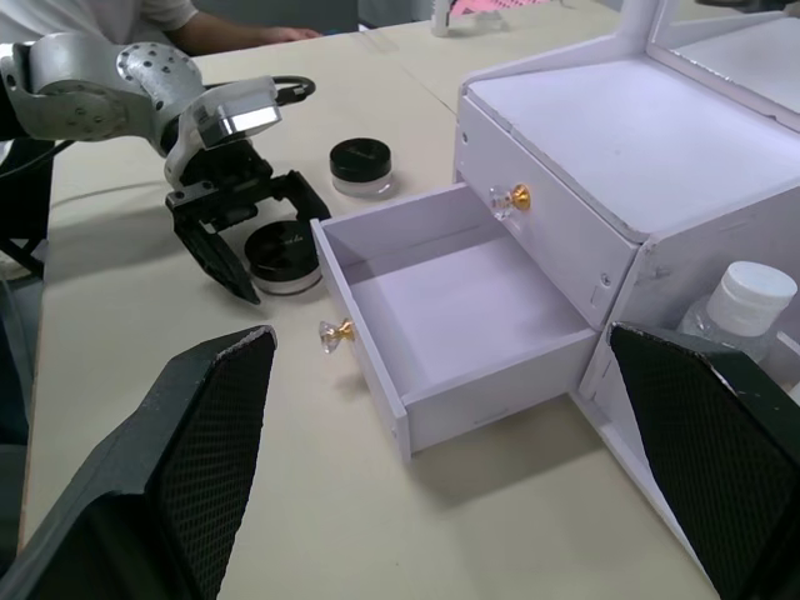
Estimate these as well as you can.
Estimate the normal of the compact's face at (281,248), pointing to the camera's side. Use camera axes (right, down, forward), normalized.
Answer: x=-0.06, y=-0.65, z=-0.76
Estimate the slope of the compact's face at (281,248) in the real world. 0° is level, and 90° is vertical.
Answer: 5°
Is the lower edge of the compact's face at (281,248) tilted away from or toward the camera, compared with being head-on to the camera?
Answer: toward the camera
